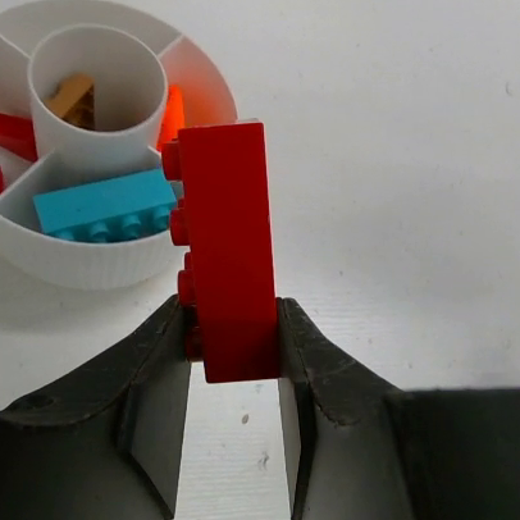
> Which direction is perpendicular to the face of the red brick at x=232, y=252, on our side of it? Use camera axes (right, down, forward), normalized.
x=0.05, y=0.28, z=-0.96
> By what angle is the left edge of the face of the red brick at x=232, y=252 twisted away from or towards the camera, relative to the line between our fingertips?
towards by 2°
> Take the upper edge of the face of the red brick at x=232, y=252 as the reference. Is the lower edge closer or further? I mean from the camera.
further
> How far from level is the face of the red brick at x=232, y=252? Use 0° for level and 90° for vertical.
40°
